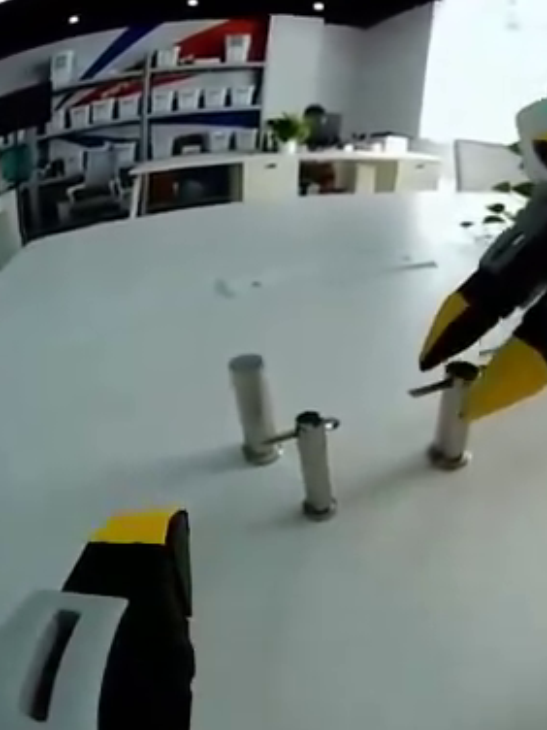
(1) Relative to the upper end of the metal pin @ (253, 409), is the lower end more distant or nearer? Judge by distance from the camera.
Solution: more distant
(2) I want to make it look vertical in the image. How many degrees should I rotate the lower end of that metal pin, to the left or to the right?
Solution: turn it 10 degrees left
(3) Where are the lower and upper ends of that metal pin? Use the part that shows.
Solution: (264, 464) and (245, 354)
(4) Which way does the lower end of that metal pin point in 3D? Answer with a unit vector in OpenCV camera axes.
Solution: x=0.09, y=0.85, z=0.52
